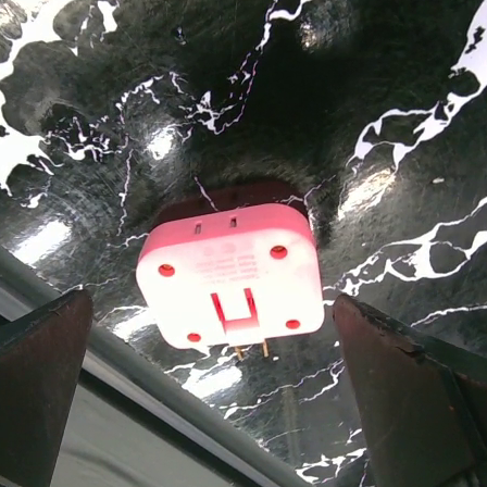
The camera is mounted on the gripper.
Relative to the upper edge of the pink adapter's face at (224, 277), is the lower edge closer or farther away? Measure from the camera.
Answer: farther away
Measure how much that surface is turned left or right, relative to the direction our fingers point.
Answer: 3 degrees left
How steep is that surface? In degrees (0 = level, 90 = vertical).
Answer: 1 degree
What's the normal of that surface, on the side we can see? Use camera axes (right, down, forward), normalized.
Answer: (-0.01, 0.60, -0.80)
